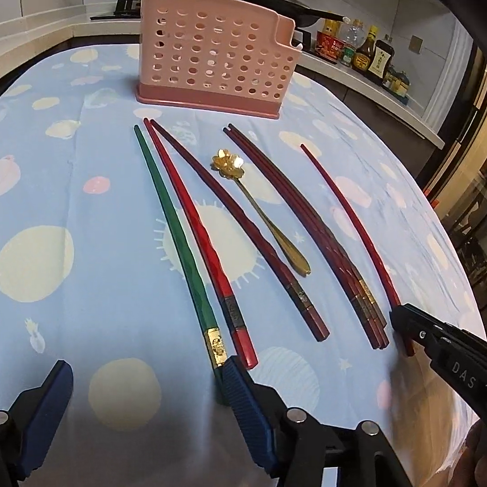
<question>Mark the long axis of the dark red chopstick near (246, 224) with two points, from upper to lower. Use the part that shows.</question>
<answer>(151, 121) and (324, 339)</answer>
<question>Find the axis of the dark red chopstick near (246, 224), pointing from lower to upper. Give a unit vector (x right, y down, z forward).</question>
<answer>(-0.56, -0.75, 0.37)</answer>
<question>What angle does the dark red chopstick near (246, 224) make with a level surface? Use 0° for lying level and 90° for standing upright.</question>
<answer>0 degrees</answer>
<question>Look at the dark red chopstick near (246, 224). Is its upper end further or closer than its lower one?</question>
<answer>Further</answer>
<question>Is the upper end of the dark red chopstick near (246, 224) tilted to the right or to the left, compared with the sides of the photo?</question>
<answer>Left</answer>
